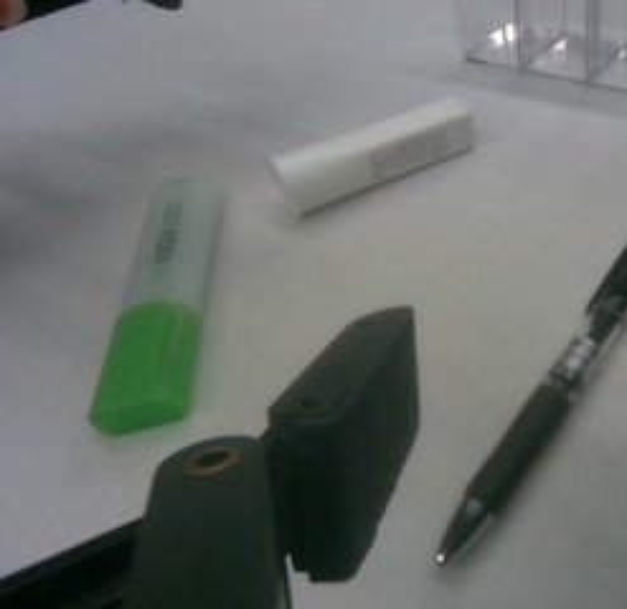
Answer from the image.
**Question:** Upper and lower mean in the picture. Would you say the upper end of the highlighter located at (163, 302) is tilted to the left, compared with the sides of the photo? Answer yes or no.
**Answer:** no

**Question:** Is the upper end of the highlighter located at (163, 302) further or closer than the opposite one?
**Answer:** further

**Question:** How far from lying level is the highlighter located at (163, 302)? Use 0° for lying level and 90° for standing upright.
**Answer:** 1 degree

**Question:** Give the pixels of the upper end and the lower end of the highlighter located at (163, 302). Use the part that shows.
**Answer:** (192, 177) and (132, 434)

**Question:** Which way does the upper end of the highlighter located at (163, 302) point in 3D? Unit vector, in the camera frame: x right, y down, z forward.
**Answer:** [-0.01, -0.72, 0.70]

